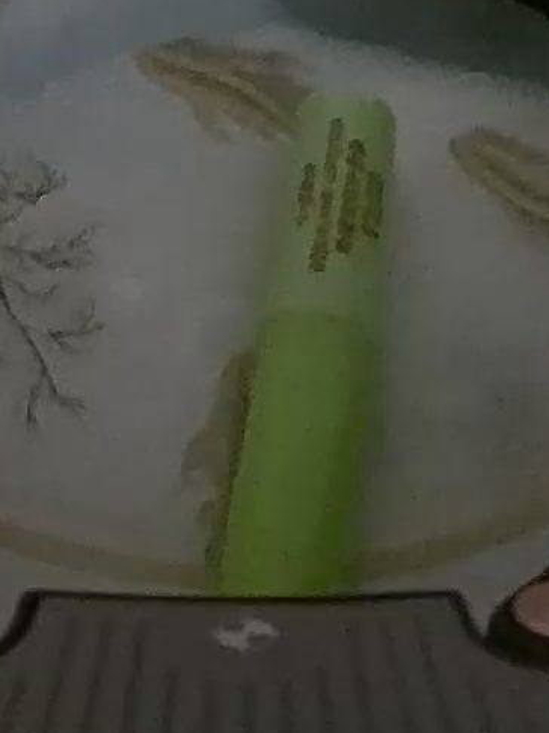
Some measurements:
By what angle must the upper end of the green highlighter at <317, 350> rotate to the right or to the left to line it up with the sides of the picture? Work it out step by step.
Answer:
Ends: upper <347, 94>; lower <282, 604>
Result: Turn it 7 degrees left
